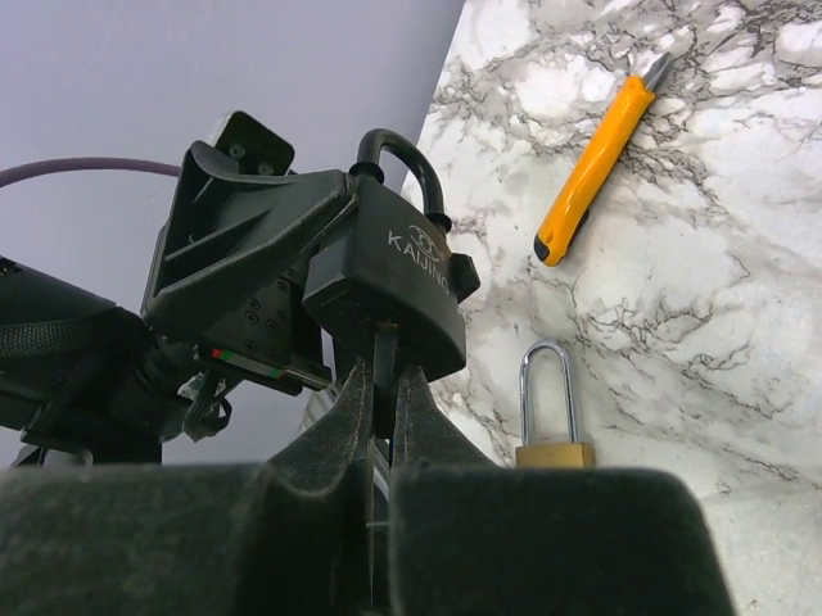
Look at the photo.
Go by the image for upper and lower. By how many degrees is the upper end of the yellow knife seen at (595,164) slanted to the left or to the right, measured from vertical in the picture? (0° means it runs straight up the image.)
30° to the right

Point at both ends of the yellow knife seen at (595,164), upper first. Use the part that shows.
(660,50) and (539,261)

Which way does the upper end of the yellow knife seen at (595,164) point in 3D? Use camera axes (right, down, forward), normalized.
(0.43, -0.85, -0.30)

